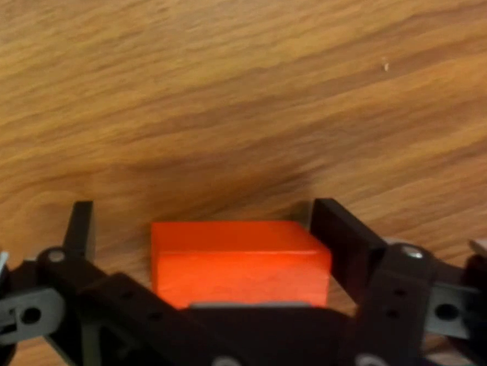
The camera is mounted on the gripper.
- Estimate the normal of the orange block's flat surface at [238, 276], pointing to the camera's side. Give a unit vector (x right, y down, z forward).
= x=0.21, y=0.20, z=-0.96
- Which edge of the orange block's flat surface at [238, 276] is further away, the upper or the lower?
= lower
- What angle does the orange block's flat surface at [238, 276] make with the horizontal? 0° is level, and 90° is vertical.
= 4 deg
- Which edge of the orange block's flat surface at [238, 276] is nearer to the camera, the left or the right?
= left
